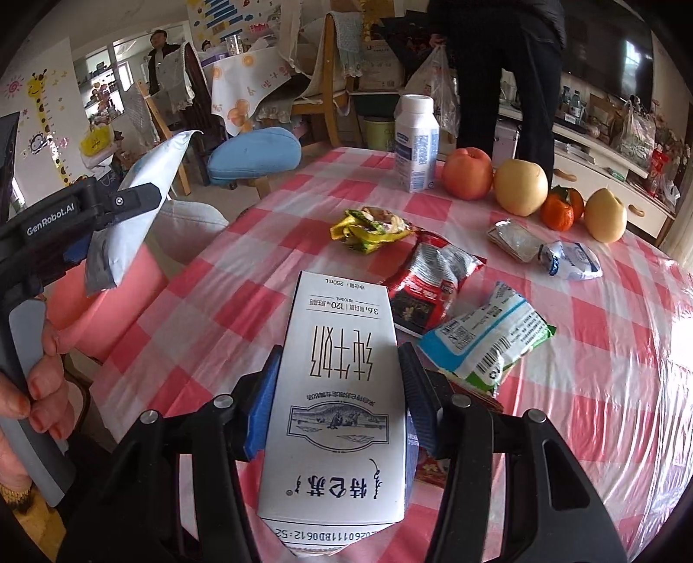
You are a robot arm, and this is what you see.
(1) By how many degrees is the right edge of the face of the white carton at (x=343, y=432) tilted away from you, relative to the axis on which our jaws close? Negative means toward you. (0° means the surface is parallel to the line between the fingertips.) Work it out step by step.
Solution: Normal (right, down, forward): [0.10, -0.76, -0.64]
Line between the fingertips: [1.00, 0.00, 0.01]
Result: 5
